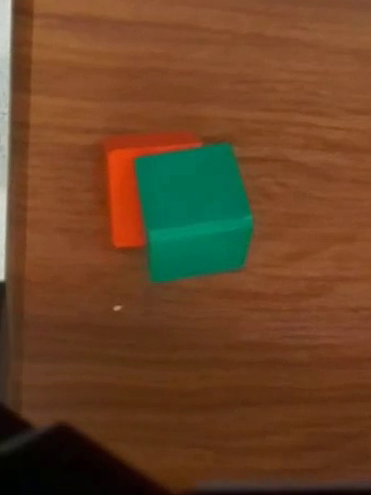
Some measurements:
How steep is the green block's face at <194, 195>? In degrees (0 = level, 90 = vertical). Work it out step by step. Normal (right, down, forward): (-0.03, -0.37, -0.93)
Up: (0.12, 0.28, -0.95)
Result: 39 degrees
